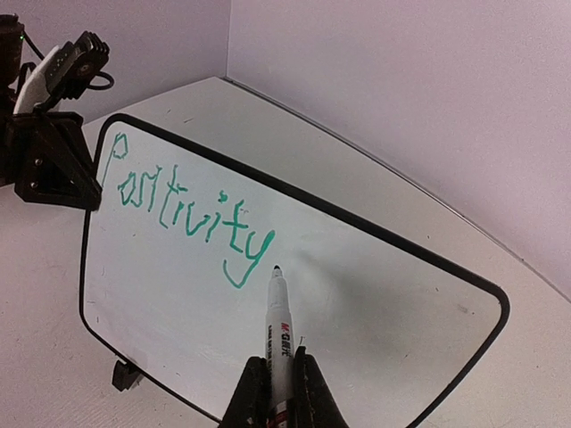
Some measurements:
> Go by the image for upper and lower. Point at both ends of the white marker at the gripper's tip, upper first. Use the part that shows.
(277,266) and (282,427)
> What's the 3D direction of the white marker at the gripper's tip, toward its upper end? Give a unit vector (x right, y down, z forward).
[-0.04, -0.30, 0.95]
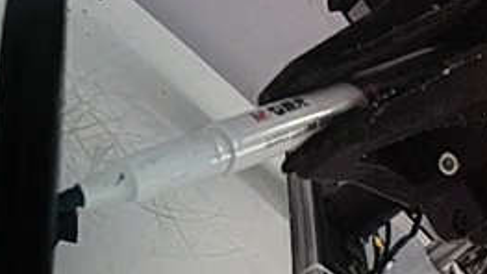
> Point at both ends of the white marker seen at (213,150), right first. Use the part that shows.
(364,93) and (61,203)
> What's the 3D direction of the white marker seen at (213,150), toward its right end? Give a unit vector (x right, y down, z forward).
[0.75, -0.27, 0.61]
